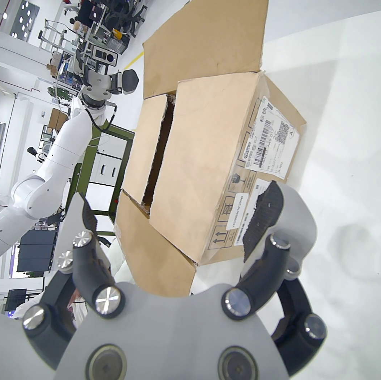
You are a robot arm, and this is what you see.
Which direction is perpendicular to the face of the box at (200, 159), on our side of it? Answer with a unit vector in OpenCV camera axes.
(-0.71, -0.09, -0.70)

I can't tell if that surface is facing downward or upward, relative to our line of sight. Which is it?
upward

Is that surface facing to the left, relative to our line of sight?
yes

